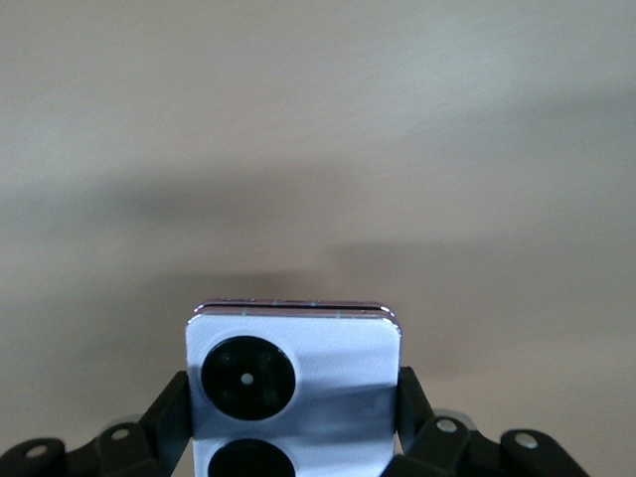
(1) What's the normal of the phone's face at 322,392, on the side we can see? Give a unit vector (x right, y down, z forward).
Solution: [-0.01, 0.17, -0.99]
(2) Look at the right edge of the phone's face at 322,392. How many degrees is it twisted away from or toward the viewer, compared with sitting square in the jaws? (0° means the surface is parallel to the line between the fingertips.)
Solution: 1 degree toward the viewer
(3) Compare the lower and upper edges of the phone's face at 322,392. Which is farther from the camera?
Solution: the lower edge
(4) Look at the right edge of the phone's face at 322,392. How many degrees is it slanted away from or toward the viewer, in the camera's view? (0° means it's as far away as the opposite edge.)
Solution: 0 degrees
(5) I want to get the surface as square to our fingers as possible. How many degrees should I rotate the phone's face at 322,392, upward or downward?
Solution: turn it 3 degrees upward
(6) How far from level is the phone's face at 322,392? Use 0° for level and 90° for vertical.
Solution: 4 degrees
